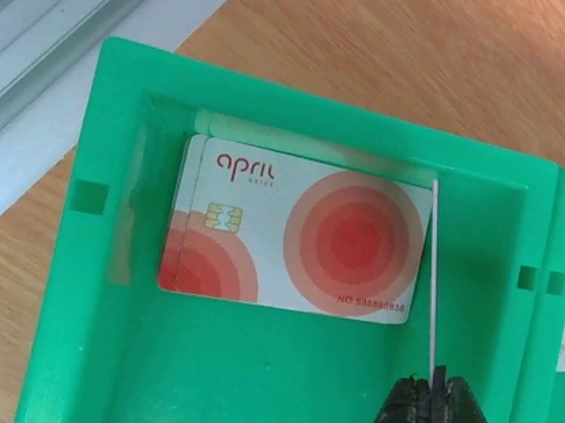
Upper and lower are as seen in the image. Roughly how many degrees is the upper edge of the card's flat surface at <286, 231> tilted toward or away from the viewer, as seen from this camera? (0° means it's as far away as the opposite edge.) 6 deg toward the viewer
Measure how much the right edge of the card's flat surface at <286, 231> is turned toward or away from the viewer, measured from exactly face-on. 7 deg away from the viewer
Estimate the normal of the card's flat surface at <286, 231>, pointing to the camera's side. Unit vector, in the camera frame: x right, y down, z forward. [0.11, 0.07, -0.99]
